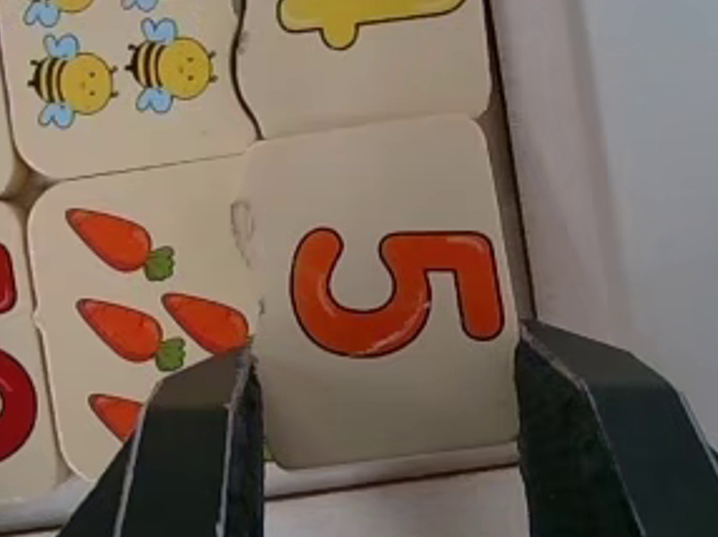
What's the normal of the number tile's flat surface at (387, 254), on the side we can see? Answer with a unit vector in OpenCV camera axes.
(-0.05, -0.21, -0.98)
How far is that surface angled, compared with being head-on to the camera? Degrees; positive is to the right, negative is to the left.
-1
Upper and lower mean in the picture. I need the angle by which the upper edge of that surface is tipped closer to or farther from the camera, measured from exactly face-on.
13° farther
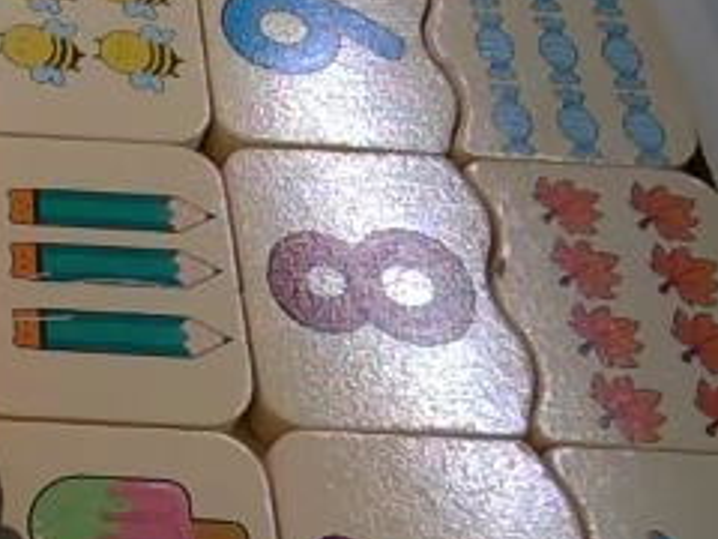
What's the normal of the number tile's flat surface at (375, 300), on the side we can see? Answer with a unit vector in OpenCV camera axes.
(0.38, -0.58, -0.72)
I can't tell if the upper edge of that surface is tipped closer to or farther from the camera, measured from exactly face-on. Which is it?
farther
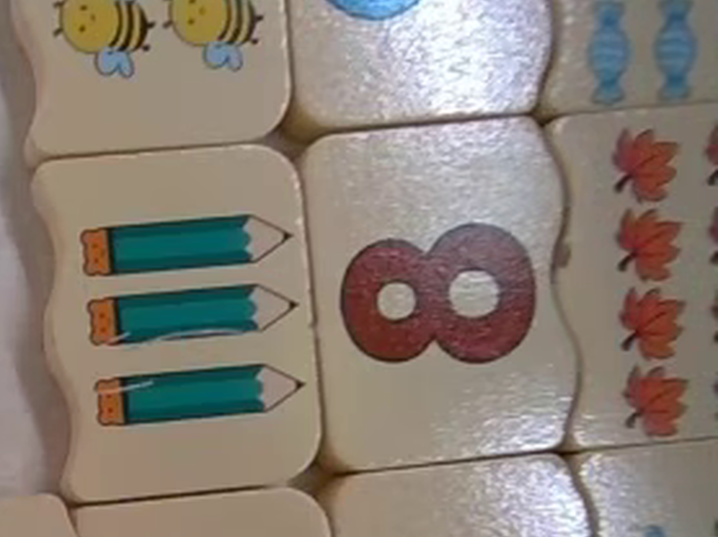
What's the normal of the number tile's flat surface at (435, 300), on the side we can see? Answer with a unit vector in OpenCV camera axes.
(0.44, -0.23, -0.87)
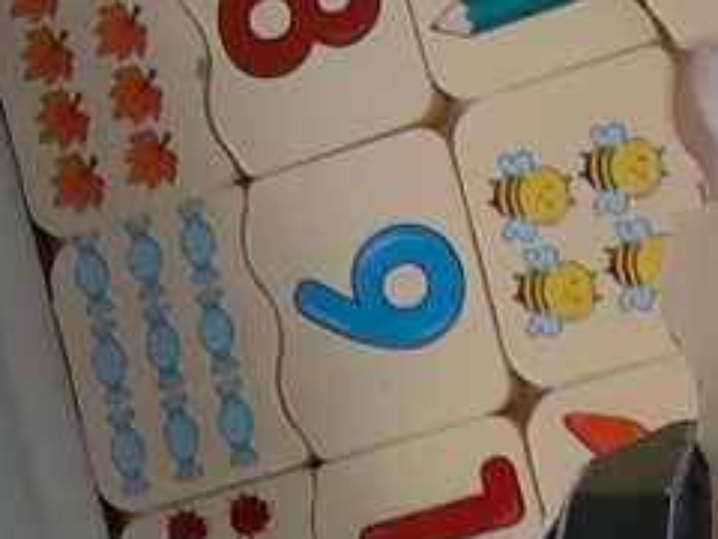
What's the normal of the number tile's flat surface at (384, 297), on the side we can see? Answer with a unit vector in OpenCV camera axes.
(-0.43, -0.08, -0.90)
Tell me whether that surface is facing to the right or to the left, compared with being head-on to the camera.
left
